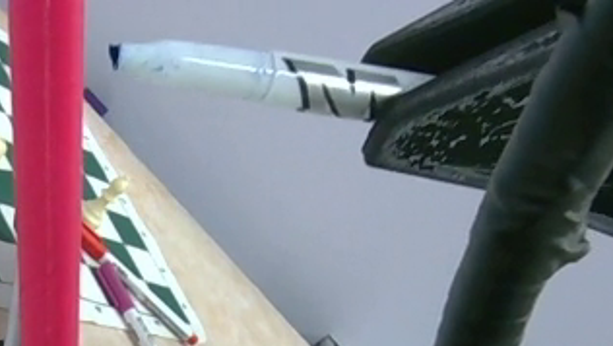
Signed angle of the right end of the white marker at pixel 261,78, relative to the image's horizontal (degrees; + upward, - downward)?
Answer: -9
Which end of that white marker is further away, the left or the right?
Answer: Right.
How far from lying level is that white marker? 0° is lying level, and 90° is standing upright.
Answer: 32°.
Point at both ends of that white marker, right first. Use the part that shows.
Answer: 422,103 and 108,54
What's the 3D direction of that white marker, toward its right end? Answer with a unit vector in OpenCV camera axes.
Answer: (0.90, 0.16, 0.40)
